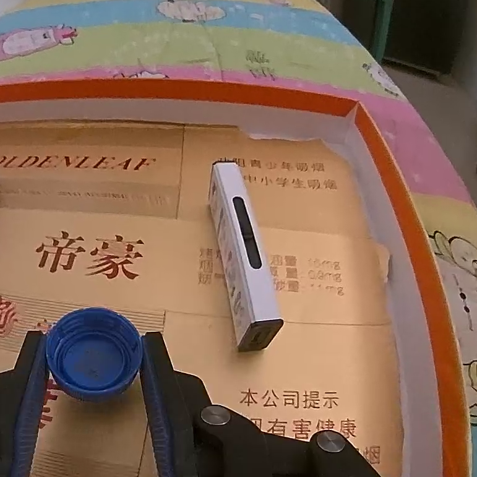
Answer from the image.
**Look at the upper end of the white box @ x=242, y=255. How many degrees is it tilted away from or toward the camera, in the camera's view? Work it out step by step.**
Ends: upper x=216, y=161; lower x=262, y=350
Axis, lower to upper (right, down, forward): (-0.21, -0.80, 0.56)
Result: Away from the camera by 34°.

